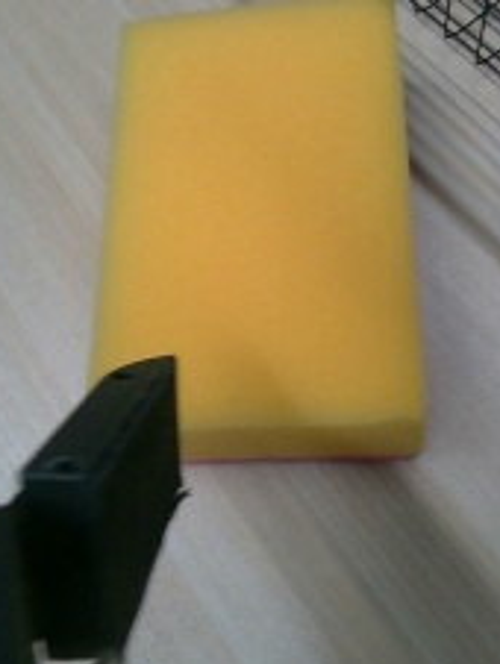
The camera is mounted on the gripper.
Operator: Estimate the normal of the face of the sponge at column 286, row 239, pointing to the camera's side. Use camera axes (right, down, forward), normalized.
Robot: x=-0.18, y=-0.32, z=-0.93
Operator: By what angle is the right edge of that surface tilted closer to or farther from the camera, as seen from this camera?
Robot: 8 degrees closer
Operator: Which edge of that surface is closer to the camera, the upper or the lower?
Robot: lower
